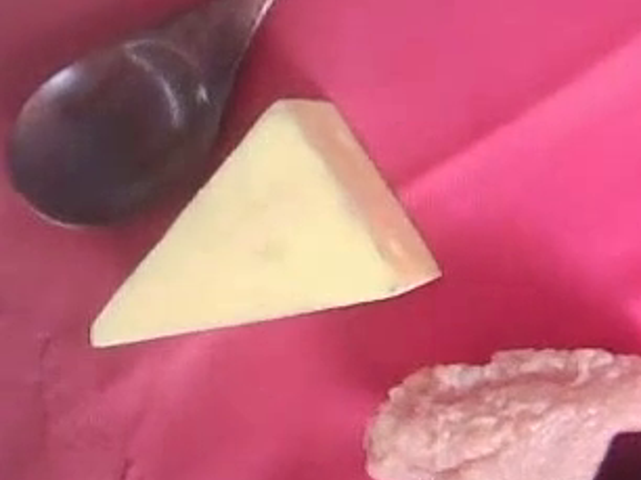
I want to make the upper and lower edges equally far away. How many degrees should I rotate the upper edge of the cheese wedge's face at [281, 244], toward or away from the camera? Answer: turn it 7° away from the camera
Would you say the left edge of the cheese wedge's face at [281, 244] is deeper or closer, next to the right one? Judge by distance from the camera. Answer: deeper
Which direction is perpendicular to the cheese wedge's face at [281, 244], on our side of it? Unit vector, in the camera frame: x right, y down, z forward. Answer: x=-0.40, y=0.11, z=-0.91
